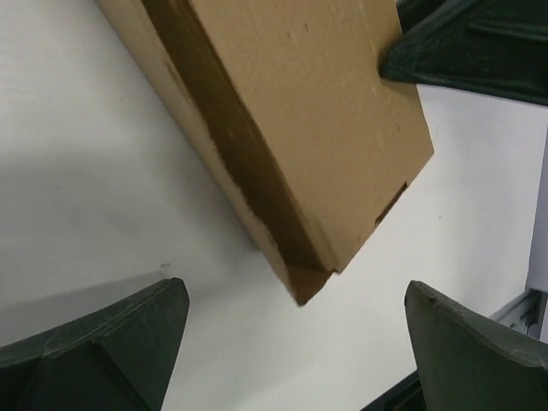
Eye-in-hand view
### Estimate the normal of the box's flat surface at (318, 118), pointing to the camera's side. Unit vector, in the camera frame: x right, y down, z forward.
x=0.63, y=0.10, z=-0.77

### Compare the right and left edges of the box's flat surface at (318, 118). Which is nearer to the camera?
left

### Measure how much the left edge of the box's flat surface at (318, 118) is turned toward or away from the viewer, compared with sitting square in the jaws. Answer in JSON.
{"direction": "toward", "degrees": 45}

